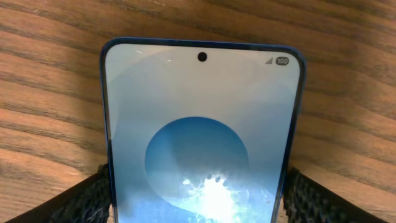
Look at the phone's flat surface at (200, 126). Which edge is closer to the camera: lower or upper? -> The upper edge.
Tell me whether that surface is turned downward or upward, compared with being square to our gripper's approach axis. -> Upward.
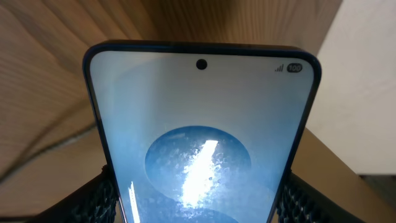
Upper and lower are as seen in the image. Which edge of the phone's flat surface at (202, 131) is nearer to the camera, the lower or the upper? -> The upper edge.
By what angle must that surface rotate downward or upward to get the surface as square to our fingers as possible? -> Turn it 1° upward.
